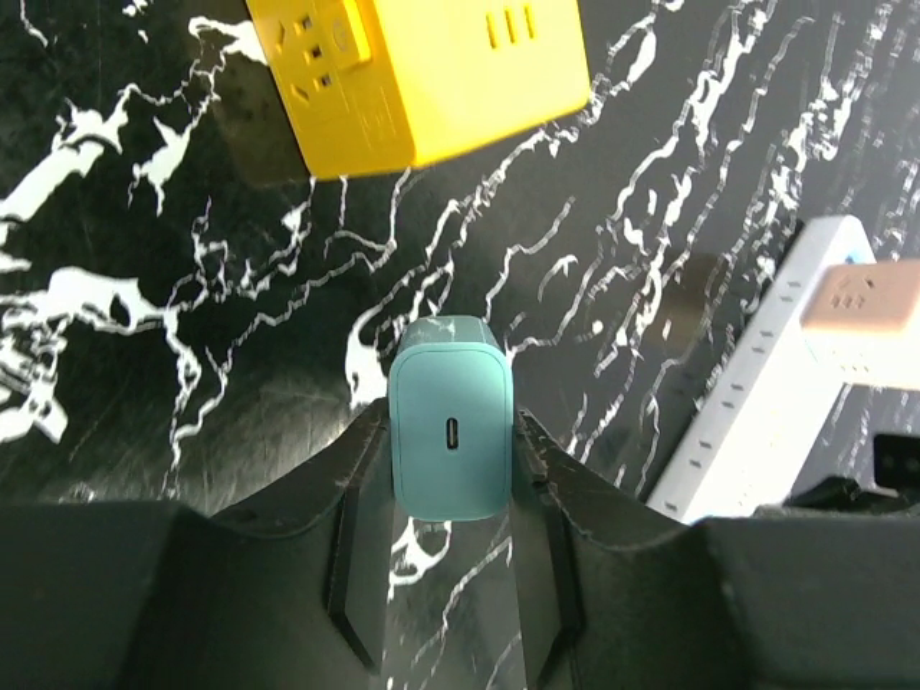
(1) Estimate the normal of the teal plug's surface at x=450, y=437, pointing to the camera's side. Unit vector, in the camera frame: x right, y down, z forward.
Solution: x=0.03, y=0.21, z=-0.98
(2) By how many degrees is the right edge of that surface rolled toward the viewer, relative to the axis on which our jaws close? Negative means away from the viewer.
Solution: -2
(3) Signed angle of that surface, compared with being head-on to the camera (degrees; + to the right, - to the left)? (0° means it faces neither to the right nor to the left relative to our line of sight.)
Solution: 1
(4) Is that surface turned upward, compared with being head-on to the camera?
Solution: No
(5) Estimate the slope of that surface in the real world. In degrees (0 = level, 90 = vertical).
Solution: 36°
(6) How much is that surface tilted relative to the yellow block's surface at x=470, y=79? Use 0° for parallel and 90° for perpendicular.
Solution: 35°
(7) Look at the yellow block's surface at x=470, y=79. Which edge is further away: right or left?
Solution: Right
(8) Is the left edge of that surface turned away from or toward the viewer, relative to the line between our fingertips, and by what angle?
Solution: Toward by 37°
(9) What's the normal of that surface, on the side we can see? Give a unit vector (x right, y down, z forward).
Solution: x=0.59, y=0.22, z=-0.78
